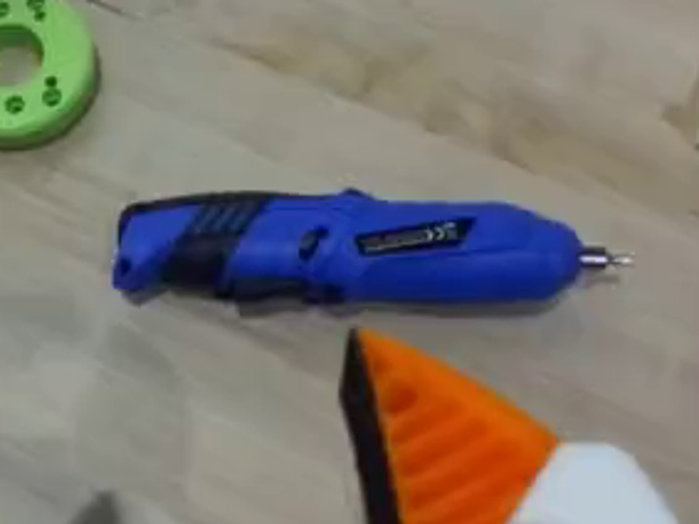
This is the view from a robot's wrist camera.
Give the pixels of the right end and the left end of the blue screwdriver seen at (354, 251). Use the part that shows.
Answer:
(630, 265) and (115, 239)
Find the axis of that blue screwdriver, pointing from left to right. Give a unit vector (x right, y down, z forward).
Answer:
[0.99, 0.06, 0.10]
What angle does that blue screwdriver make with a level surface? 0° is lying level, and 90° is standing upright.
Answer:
2 degrees
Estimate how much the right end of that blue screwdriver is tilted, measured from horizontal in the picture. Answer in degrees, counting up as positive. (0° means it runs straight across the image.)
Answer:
-3
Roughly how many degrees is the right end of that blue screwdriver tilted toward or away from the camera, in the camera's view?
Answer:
away from the camera by 7 degrees
